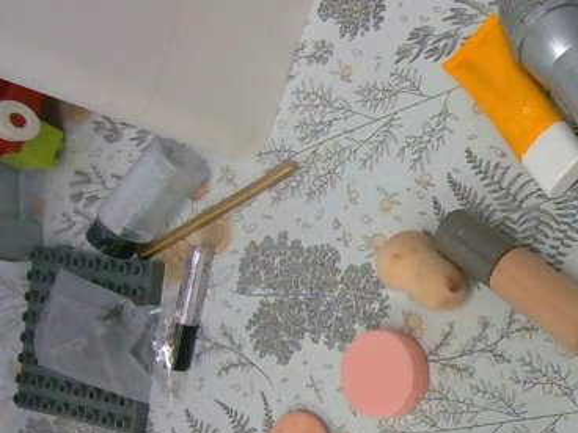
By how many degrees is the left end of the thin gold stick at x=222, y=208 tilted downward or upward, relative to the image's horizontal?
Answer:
31° down
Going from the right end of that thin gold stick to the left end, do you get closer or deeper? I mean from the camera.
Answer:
deeper
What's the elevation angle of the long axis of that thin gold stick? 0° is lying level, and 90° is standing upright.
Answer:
1°
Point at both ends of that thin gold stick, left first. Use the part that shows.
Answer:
x=140, y=256 and x=297, y=163
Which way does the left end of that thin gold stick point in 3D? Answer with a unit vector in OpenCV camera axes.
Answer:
(-0.68, 0.45, 0.58)
